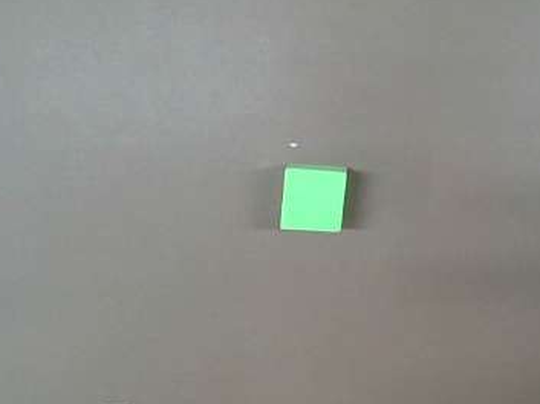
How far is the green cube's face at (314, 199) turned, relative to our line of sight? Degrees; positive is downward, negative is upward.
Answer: 8
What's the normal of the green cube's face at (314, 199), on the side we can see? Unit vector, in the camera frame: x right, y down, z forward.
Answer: (-0.13, 0.14, -0.98)
